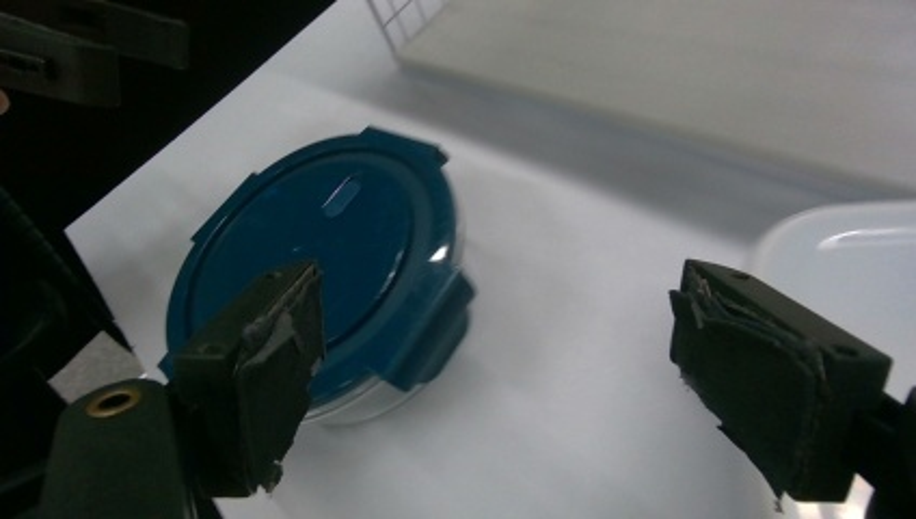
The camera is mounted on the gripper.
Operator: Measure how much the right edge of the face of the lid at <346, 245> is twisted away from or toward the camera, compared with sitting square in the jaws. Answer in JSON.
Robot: {"direction": "toward", "degrees": 20}
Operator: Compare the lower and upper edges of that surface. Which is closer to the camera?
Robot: lower
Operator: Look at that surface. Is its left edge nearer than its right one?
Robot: no
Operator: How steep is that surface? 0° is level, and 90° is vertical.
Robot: 1 degree
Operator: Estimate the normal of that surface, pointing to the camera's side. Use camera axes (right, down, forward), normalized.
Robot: [-0.33, -0.52, -0.79]
